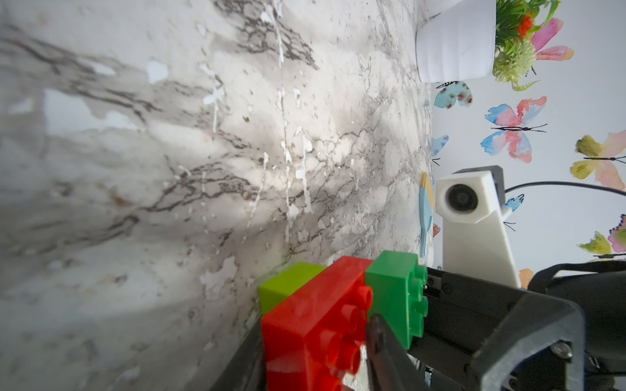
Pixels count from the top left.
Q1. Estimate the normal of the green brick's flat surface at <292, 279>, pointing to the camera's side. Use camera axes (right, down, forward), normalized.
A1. [-0.09, -0.99, -0.13]

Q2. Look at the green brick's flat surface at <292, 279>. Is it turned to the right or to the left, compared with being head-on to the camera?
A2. Left.

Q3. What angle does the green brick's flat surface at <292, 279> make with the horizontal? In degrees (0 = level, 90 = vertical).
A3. 90 degrees.

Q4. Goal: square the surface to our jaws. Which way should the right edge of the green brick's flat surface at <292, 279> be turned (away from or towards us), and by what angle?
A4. Turn it away from us by 5 degrees.

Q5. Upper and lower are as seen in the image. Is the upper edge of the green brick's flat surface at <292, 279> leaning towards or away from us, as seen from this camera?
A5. Away.

